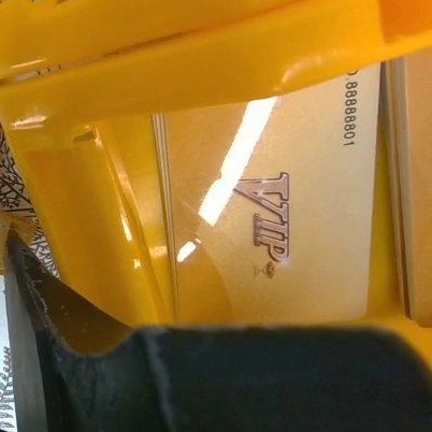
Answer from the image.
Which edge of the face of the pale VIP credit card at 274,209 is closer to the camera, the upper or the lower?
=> The upper edge.
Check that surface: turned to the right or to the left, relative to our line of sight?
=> To the right.
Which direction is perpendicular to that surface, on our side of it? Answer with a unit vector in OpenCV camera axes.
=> (0.30, 0.35, -0.89)
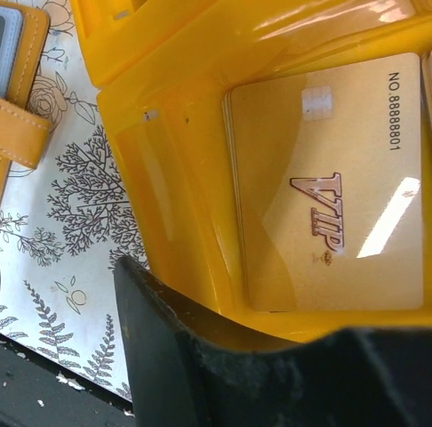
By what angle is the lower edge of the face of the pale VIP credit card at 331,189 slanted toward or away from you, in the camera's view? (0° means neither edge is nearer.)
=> Away from me by 7 deg.
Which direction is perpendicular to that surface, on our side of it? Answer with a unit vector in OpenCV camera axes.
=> (0.02, 0.18, -0.98)
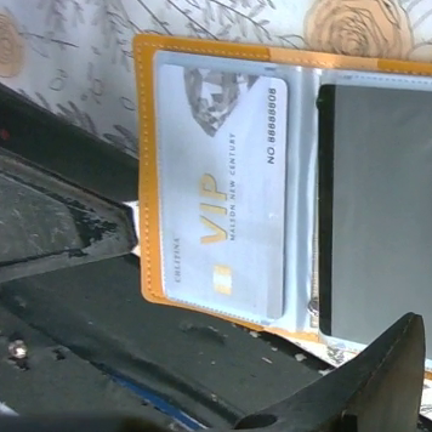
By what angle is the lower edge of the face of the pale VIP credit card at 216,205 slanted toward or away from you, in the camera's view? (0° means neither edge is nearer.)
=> Away from me by 10 deg.
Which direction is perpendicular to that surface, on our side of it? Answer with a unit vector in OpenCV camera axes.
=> (-0.64, 0.15, -0.75)
